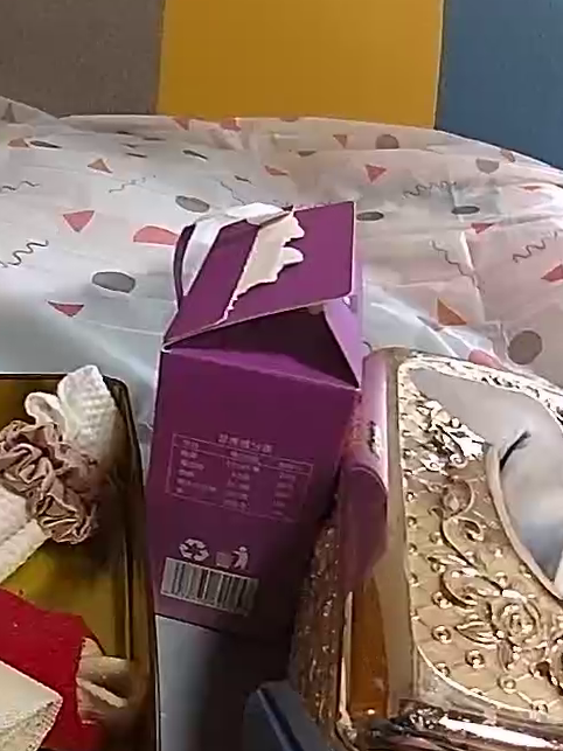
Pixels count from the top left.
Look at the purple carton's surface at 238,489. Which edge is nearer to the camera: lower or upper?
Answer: Upper.
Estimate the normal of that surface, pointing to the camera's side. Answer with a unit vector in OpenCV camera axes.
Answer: x=-0.06, y=0.48, z=-0.88
